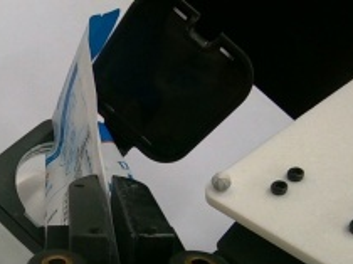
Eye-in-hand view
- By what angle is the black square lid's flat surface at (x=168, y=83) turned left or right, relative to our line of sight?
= 16 degrees left
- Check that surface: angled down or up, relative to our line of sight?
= Down
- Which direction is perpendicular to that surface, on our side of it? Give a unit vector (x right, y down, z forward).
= (-0.25, 0.33, -0.91)
